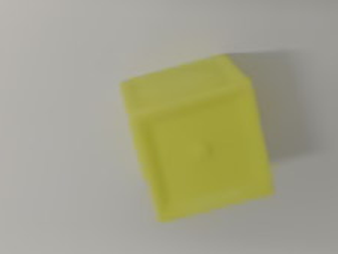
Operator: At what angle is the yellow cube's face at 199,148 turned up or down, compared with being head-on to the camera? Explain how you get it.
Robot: Normal (right, down, forward): x=0.14, y=0.28, z=-0.95
Result: down by 18°
